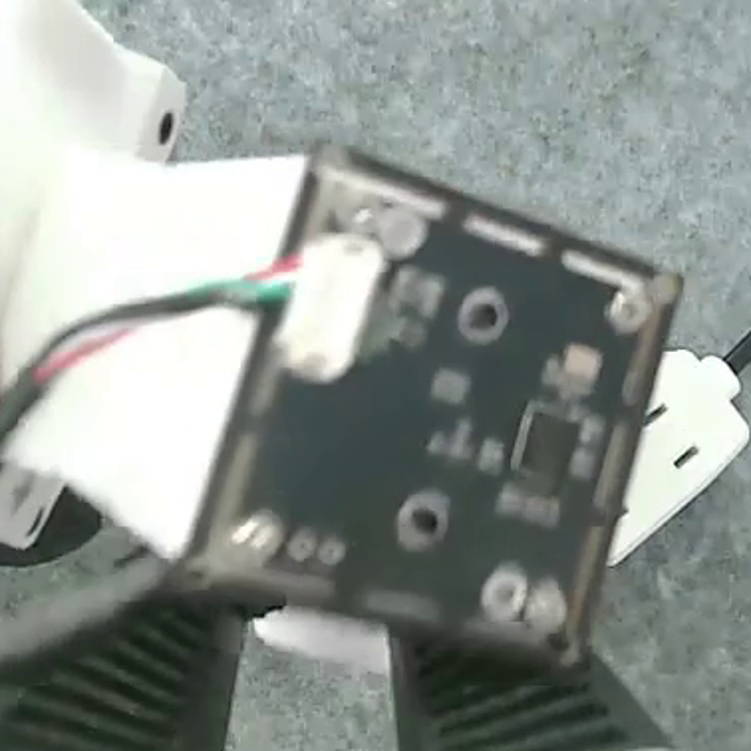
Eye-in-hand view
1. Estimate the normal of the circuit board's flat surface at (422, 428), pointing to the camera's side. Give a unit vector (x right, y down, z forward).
[0.16, 0.05, -0.99]
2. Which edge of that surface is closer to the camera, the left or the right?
Left.
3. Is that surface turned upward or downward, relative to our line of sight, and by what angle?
6 deg down.
